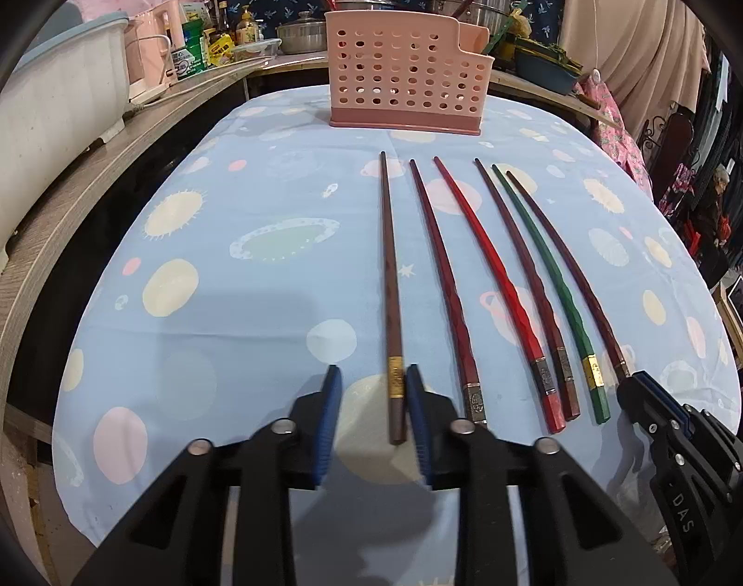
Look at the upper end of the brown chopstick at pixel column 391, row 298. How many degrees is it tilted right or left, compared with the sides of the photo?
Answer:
3 degrees left
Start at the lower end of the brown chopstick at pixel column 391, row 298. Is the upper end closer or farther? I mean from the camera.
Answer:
farther
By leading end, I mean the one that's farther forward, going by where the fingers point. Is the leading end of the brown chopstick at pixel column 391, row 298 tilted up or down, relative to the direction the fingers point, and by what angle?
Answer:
40 degrees up
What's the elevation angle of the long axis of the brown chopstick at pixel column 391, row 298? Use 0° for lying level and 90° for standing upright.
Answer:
0 degrees
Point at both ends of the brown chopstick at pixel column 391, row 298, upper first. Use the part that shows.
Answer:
column 382, row 152 and column 397, row 445
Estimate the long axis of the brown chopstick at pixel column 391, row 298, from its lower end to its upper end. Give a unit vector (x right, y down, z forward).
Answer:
(0.00, -0.82, 0.58)
